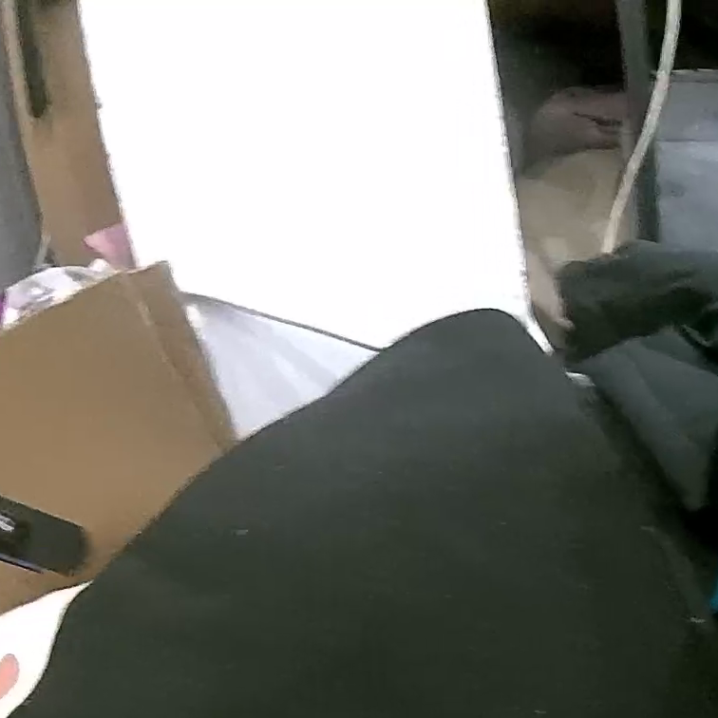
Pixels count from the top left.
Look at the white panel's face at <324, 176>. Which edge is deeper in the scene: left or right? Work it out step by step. Normal (right, down, forward): x=-0.10, y=0.23, z=-0.97
Result: the left edge
